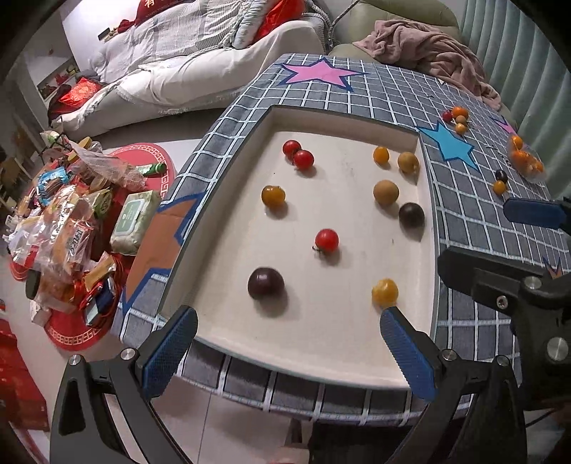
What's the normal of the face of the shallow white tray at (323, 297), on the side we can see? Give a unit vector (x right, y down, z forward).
(-0.07, -0.49, -0.87)
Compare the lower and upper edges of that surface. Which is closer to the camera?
lower
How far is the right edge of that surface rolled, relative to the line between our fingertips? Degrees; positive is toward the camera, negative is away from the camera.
4
